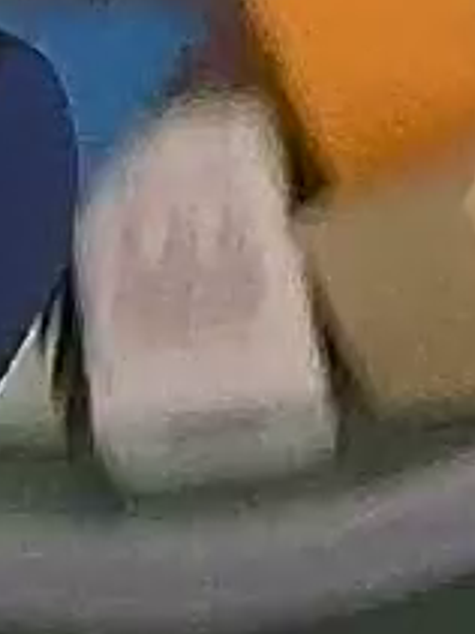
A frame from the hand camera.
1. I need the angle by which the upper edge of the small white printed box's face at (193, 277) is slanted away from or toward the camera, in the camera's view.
22° away
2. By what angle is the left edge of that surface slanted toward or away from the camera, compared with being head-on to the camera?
6° away
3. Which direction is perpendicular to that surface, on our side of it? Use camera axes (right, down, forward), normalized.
x=-0.08, y=-0.36, z=-0.93
